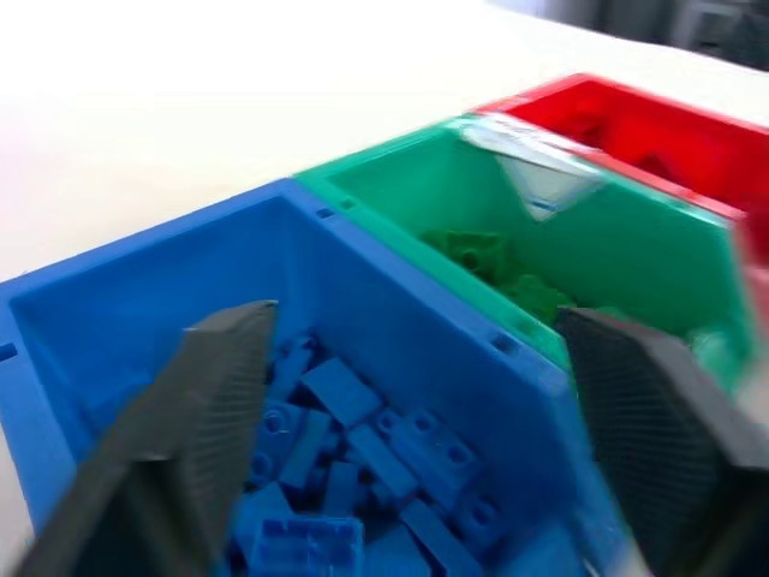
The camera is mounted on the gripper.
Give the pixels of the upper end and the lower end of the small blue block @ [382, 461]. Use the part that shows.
[354, 428] and [411, 495]
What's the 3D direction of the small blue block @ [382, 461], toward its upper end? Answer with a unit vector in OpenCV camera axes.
x=-0.63, y=-0.54, z=0.56
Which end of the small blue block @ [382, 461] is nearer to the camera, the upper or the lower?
lower
